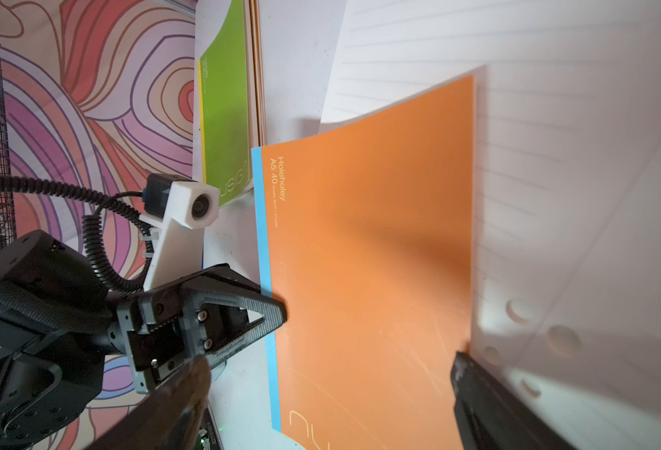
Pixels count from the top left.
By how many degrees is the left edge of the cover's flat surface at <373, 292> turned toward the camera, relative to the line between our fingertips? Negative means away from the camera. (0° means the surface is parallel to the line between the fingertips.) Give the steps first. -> Normal (right, down, forward): (-0.74, 0.02, -0.67)
Line between the fingertips: (1.00, 0.01, -0.03)
Result: -46
